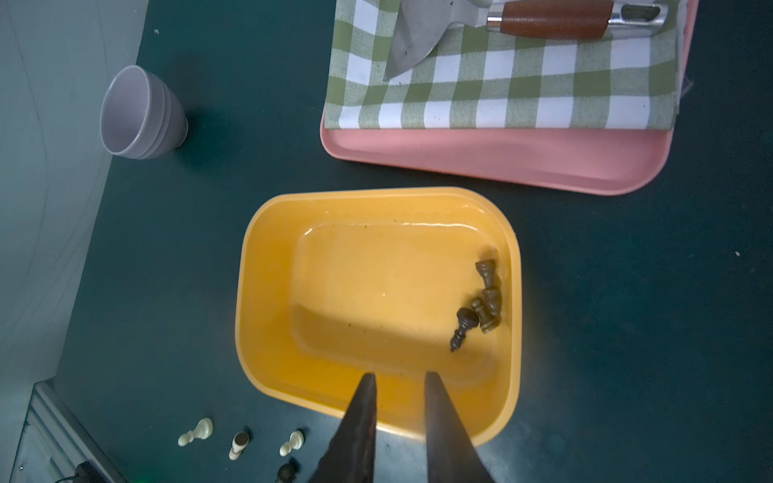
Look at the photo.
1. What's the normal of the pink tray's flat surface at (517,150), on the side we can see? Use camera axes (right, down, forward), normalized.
(-0.37, -0.15, -0.92)
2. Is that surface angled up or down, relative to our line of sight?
up
